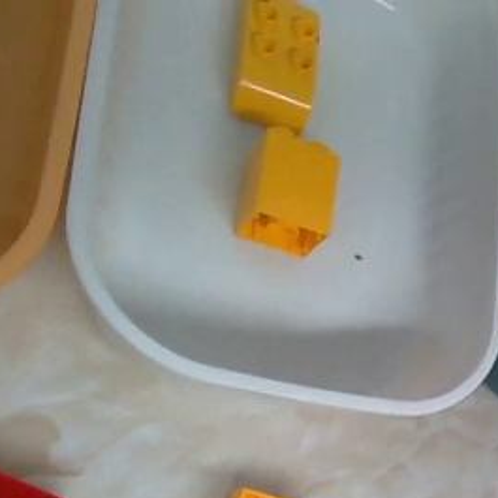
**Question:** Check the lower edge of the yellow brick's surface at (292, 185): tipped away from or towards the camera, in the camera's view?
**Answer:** towards the camera

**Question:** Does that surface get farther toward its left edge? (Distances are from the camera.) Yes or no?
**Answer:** no

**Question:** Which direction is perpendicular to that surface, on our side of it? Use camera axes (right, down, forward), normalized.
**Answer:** (0.26, -0.34, -0.90)

